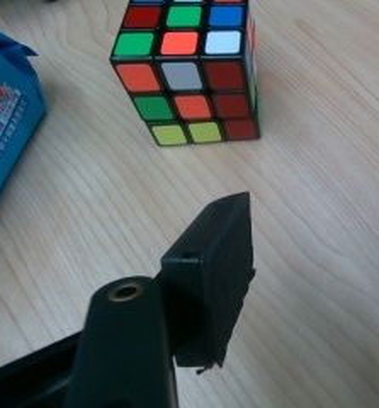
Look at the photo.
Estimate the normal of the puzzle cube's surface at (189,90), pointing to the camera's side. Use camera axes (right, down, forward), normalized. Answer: (-0.10, 0.86, -0.50)
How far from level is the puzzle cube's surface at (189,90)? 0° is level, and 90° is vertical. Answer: 89 degrees.
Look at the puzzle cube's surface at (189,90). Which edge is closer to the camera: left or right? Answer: The right edge.
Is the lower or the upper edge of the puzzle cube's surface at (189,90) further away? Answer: The lower edge.
